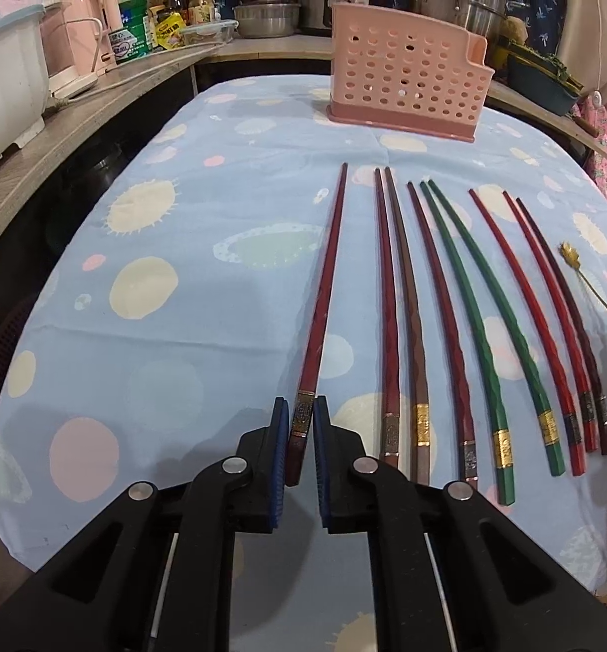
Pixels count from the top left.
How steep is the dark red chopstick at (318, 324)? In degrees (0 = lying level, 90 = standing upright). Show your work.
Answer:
Ends: lower (288, 485); upper (345, 163)
Axis, upper to lower (right, down, forward): [-0.18, 0.85, -0.50]
Up: [0.01, -0.49, -0.87]
Result: 1 deg
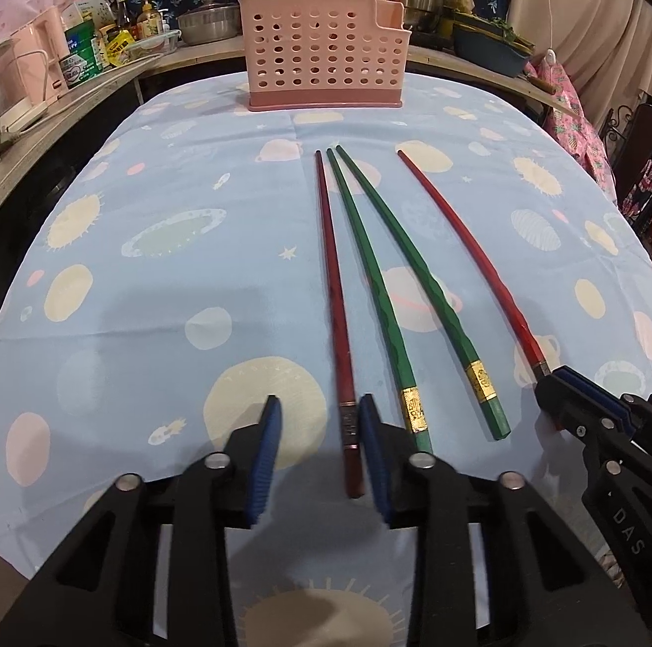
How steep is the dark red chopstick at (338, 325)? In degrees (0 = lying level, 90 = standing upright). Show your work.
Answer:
Ends: upper (317, 151); lower (355, 498)
Axis, lower to upper (right, down, forward): [-0.08, -0.87, 0.48]
Up: [0.03, -0.49, -0.87]
Result: 0 deg
